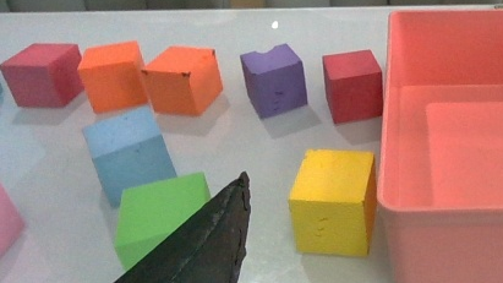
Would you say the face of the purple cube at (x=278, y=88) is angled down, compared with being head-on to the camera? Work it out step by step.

Normal (right, down, forward): x=0.29, y=0.55, z=-0.78
Result: Yes.

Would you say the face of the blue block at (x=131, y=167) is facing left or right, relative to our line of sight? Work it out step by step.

Normal (right, down, forward): x=0.41, y=0.51, z=-0.76
Result: Right.

